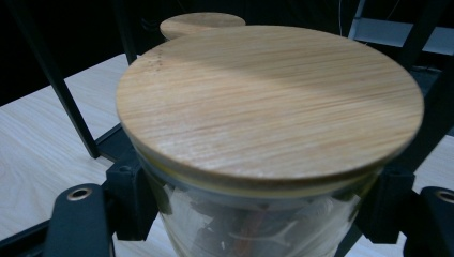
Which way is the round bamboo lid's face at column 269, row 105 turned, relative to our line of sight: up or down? up
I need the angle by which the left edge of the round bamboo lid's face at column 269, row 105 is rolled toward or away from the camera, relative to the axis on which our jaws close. away by 2 degrees
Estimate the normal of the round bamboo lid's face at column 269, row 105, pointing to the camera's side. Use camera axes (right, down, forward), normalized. (-0.02, -0.72, -0.69)
